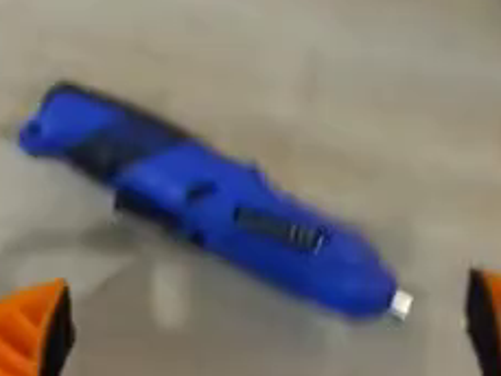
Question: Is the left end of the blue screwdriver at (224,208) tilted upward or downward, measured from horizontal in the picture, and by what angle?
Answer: Up by 30 degrees.

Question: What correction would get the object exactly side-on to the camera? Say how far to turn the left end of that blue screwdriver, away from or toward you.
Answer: Turn it away from me by 1 degree.

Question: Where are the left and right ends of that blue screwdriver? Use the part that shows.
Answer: (37,101) and (406,313)

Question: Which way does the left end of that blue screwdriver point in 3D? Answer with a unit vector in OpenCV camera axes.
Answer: x=-0.87, y=-0.50, z=-0.04

